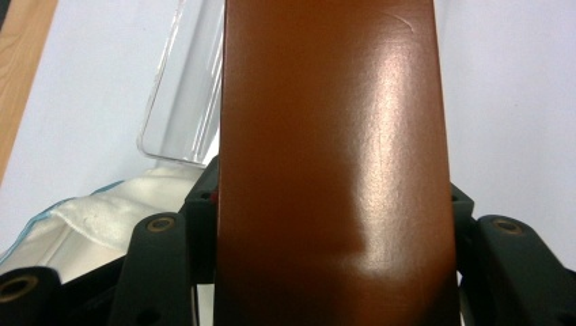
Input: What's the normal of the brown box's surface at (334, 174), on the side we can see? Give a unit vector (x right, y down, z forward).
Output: (0.00, -0.12, -0.99)
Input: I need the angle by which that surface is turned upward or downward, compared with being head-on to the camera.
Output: 5° upward
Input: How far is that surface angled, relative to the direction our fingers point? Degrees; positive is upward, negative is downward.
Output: 24
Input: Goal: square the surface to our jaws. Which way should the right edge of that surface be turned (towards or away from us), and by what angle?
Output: 0°
